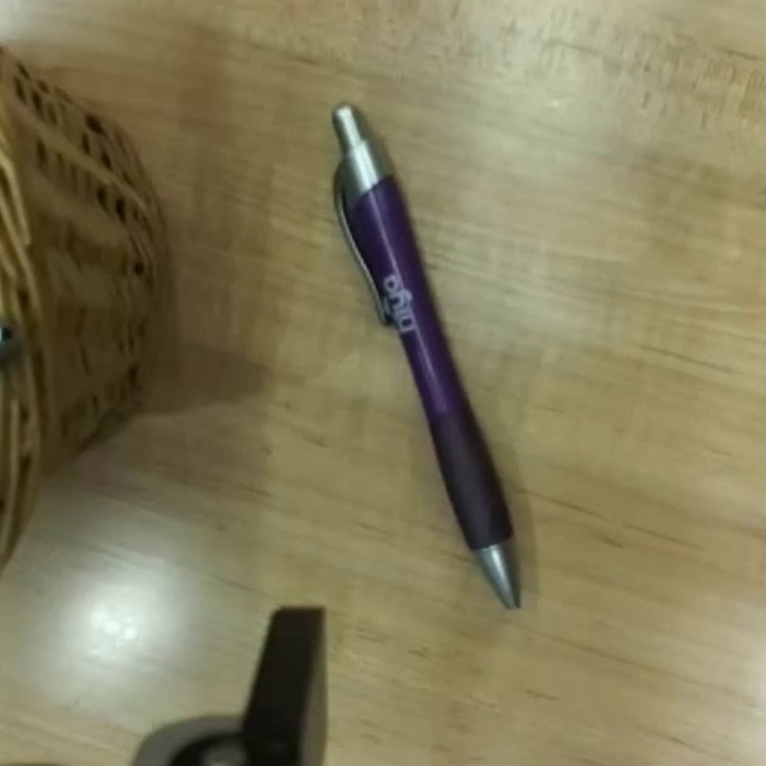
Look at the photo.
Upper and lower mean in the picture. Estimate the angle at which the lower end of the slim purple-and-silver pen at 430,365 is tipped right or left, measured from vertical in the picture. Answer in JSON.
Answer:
{"direction": "right", "degrees": 20}
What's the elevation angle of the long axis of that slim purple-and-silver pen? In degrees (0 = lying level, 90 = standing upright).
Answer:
2°
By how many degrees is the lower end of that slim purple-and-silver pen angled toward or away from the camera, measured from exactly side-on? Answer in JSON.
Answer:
{"direction": "away", "degrees": 1}
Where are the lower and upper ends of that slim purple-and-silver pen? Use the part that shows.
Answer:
517,607 and 337,106
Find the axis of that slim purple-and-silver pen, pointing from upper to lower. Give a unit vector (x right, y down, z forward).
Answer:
[0.35, 0.94, 0.01]
